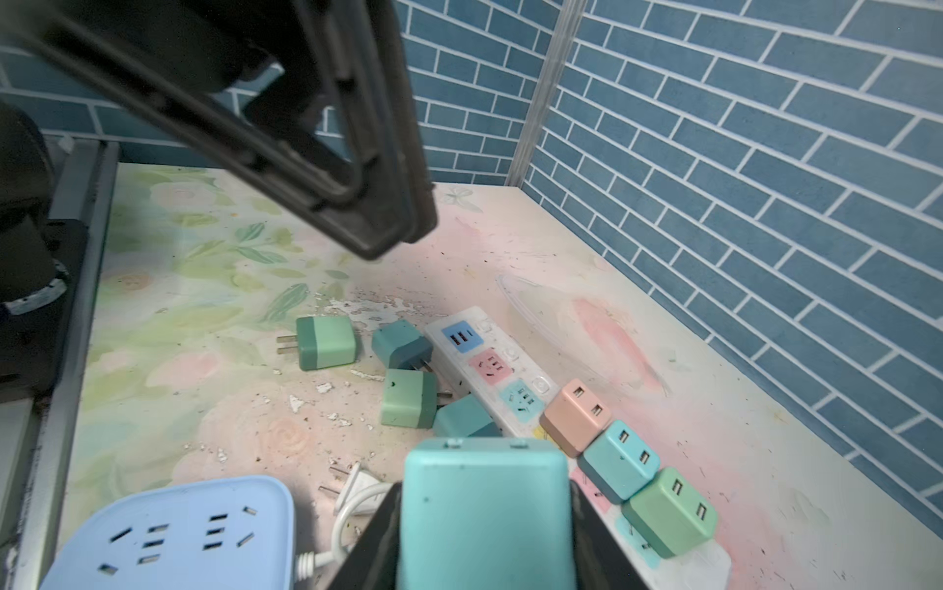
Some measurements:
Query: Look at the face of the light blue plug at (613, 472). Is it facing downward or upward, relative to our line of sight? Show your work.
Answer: Normal (right, down, forward): x=-0.71, y=0.23, z=-0.67
Result: Downward
